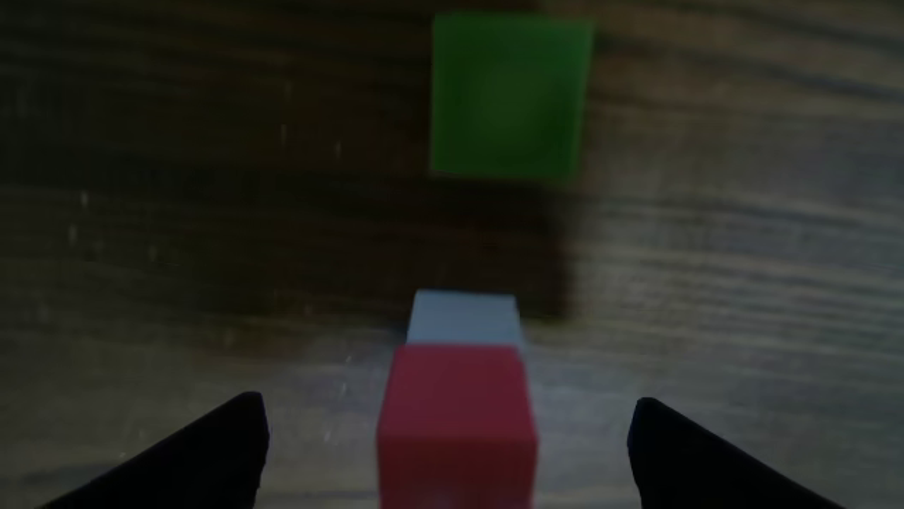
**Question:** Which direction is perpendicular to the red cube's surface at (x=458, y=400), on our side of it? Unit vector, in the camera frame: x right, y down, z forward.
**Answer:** [0.01, -0.92, -0.38]

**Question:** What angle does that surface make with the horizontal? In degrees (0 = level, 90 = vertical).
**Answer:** 88°

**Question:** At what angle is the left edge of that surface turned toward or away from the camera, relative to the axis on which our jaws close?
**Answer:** 1° toward the camera

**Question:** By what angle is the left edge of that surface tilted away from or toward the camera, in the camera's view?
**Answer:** 2° toward the camera

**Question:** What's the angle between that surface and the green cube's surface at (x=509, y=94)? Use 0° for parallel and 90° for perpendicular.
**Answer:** 88°

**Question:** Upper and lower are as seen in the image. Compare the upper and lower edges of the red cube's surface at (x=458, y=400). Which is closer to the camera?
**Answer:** the lower edge

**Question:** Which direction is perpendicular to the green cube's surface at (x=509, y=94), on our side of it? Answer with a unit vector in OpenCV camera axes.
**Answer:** [0.00, 0.35, -0.94]

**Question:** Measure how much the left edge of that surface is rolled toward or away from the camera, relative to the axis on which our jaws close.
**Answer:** 2° toward the camera

